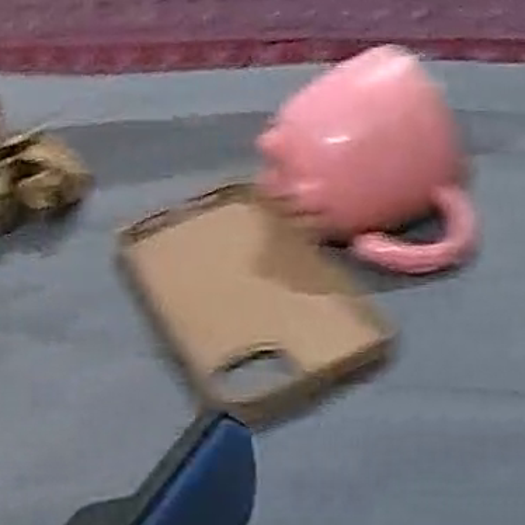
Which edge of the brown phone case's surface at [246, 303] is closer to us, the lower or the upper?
The lower edge

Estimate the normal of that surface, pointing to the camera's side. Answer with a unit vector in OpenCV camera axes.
(-0.21, -0.79, -0.57)

